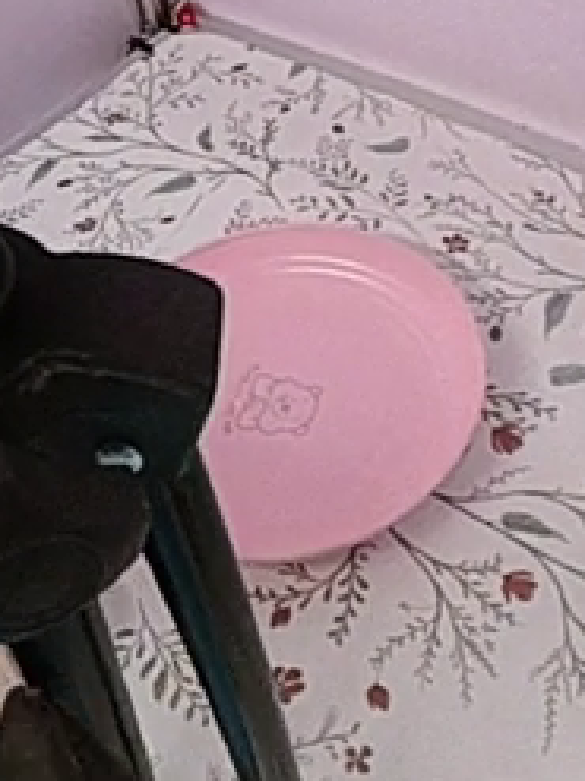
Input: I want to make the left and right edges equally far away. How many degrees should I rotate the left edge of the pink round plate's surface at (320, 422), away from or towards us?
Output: Turn it towards us by 8 deg.
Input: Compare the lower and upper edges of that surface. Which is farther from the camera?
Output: The upper edge.
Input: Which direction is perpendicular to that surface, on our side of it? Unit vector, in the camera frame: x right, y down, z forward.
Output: (-0.13, -0.62, -0.77)
